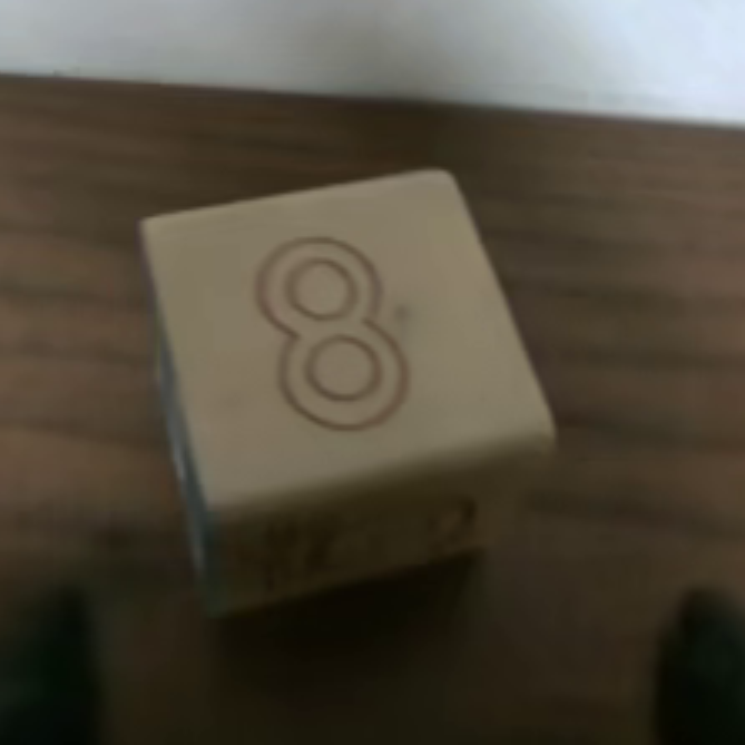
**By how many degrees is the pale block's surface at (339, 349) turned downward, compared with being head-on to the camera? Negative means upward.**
-24

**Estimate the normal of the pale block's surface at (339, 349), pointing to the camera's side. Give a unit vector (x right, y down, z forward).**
(0.12, -0.39, -0.91)

